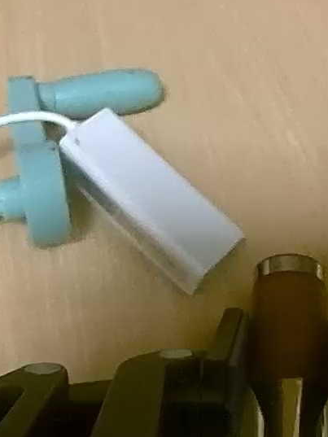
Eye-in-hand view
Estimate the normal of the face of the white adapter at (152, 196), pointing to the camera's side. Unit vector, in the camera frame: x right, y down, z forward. [0.11, -0.39, -0.91]
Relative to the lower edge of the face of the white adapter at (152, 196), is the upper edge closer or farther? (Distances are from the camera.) Farther.
